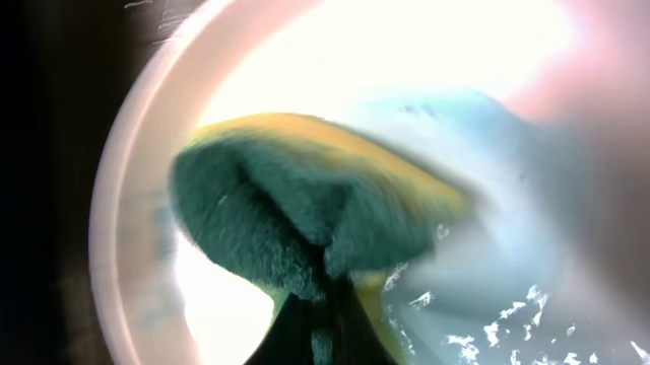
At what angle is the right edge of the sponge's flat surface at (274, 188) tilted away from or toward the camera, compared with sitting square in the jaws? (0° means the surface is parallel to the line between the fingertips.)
13 degrees toward
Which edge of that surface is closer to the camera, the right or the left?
Right
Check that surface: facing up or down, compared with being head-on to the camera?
Down
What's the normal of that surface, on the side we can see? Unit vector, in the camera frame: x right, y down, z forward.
x=-0.22, y=0.18, z=-0.96
